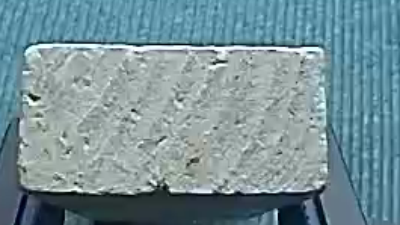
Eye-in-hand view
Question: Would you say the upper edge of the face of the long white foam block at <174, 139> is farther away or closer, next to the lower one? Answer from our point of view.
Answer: Farther away.

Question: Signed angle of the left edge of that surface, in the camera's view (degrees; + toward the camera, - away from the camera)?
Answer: -3

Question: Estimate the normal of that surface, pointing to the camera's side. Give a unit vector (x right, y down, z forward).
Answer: [-0.02, -0.24, -0.97]

